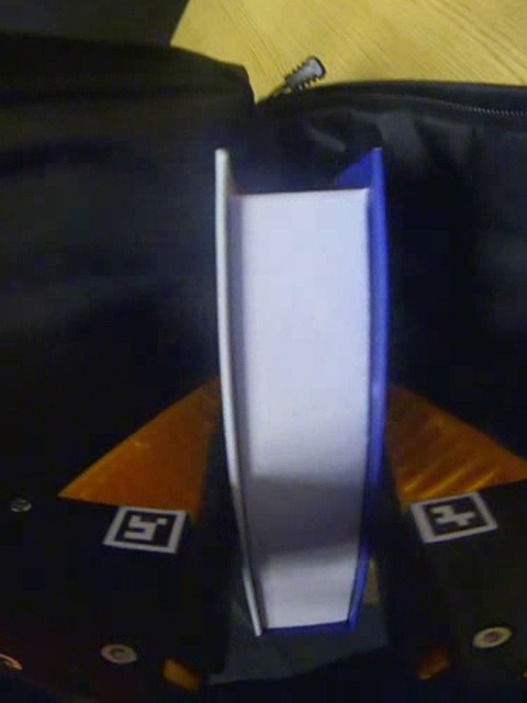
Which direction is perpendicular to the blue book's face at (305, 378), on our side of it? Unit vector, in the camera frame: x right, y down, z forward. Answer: [-0.09, 0.17, -0.98]
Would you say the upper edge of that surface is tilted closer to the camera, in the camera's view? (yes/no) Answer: yes
